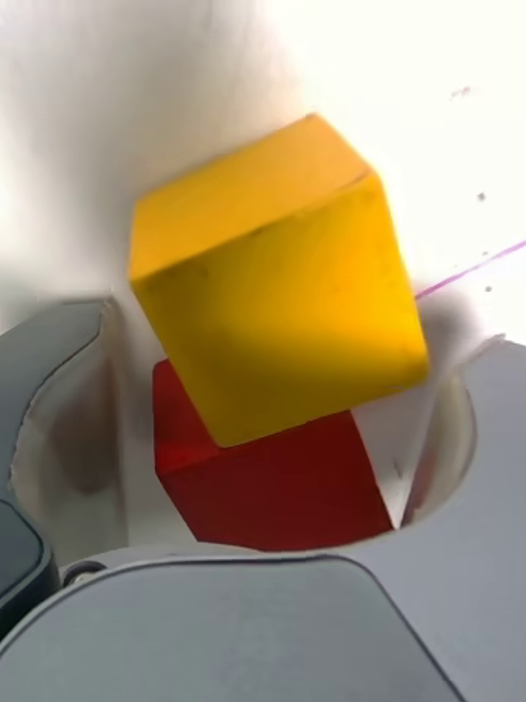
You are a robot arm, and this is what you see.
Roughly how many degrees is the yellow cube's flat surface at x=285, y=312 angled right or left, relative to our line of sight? right by 9°
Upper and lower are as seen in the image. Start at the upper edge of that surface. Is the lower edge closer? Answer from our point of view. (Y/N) N
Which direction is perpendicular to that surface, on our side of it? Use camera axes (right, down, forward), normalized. x=0.11, y=0.49, z=-0.86
